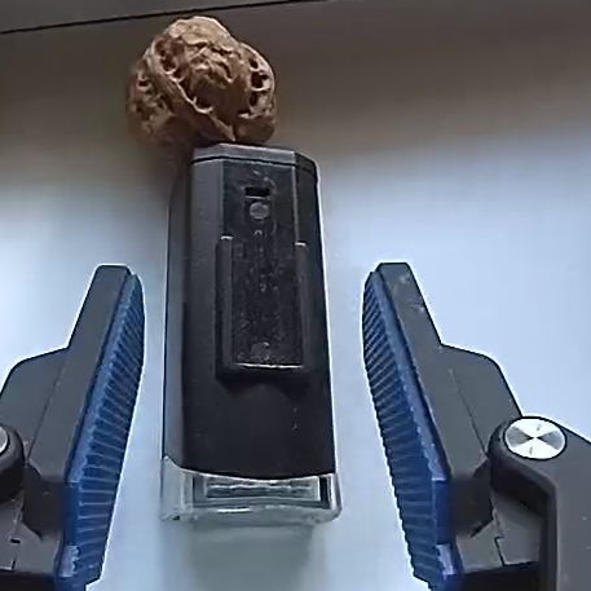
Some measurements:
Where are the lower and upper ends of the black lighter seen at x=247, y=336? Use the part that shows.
x=254, y=525 and x=240, y=145

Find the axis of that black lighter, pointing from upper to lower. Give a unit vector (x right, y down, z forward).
(0.06, 0.91, -0.40)

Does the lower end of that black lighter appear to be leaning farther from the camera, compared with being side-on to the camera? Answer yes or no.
No.

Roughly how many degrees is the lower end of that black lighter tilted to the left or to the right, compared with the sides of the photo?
2° right.

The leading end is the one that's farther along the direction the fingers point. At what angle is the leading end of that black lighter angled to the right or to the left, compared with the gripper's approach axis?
2° left.

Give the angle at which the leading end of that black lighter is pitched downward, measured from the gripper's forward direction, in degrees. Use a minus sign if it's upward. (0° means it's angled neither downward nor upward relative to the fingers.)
-36

